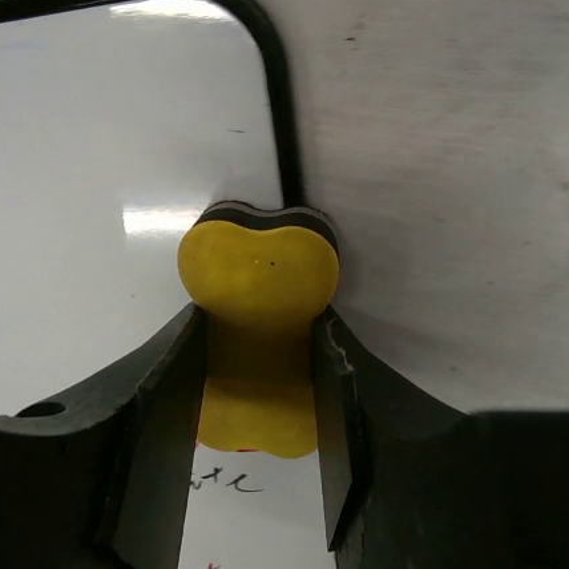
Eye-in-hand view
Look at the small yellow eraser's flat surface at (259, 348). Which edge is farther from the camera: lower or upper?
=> The lower edge
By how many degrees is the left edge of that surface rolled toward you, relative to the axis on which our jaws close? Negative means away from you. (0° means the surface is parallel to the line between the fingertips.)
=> -3
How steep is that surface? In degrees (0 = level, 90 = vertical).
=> 18 deg
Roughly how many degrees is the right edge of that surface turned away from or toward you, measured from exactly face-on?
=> 7 deg toward me
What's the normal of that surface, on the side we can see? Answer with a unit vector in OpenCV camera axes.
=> [-0.06, 0.43, -0.90]
